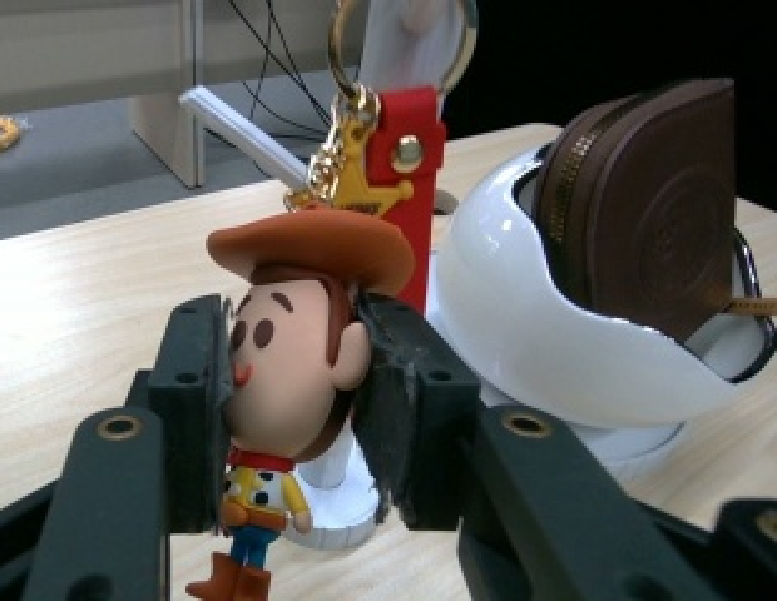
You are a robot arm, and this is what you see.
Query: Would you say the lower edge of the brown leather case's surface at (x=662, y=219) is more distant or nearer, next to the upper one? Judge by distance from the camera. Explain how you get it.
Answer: Normal (right, down, forward): [0.56, 0.25, -0.79]
Result: more distant
